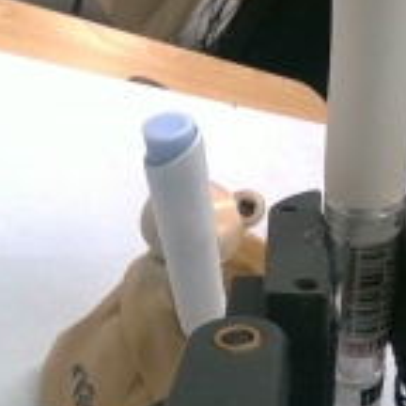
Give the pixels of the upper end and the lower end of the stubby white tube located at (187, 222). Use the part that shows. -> (167, 113) and (206, 330)
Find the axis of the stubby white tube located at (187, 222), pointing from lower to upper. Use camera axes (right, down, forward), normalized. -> x=-0.11, y=-0.76, z=-0.64
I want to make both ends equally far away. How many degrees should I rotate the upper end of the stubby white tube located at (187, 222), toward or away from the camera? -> Turn it away from the camera by 43°
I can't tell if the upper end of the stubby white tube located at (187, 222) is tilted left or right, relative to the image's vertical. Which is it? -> Left
